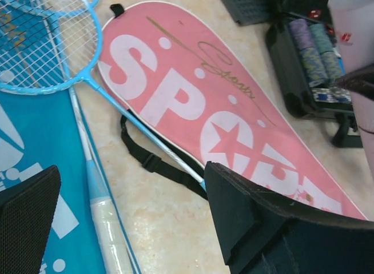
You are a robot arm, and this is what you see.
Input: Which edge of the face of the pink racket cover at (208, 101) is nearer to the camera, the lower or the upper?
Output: the lower edge
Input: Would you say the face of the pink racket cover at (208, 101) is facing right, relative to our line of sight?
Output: yes
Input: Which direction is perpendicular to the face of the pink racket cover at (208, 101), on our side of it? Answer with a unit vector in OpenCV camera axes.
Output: x=0.52, y=-0.31, z=-0.80
